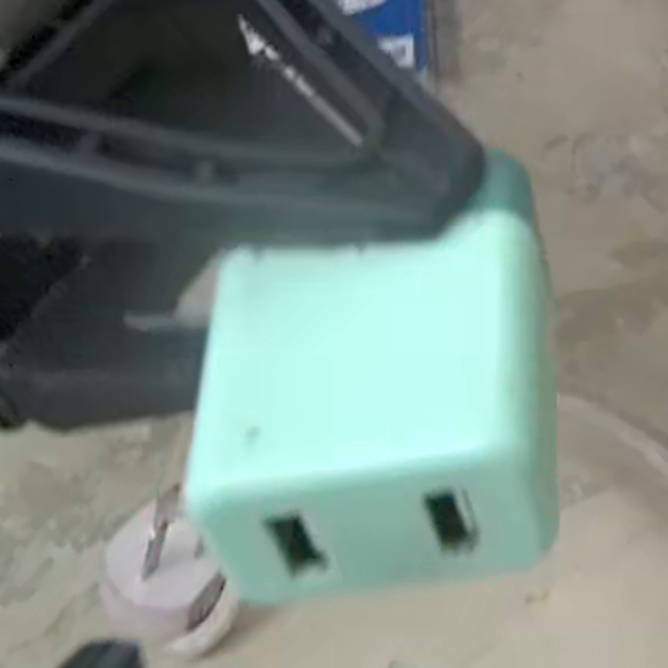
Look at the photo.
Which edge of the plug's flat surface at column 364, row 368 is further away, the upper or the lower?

upper

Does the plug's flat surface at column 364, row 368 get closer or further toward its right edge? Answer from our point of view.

closer

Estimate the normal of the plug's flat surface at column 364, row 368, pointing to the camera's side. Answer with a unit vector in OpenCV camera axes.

[-0.27, -0.56, -0.79]

